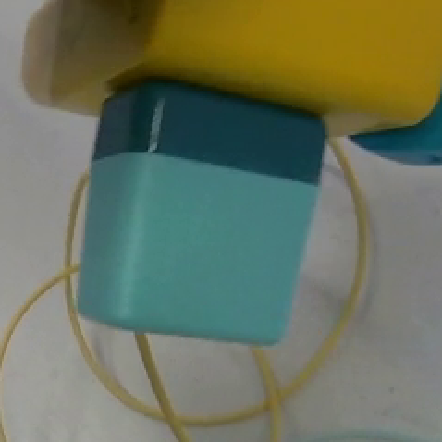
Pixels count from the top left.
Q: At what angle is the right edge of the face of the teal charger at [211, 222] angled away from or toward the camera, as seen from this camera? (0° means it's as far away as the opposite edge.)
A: away by 25 degrees
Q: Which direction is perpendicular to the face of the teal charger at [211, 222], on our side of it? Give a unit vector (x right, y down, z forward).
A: [0.43, 0.04, -0.90]
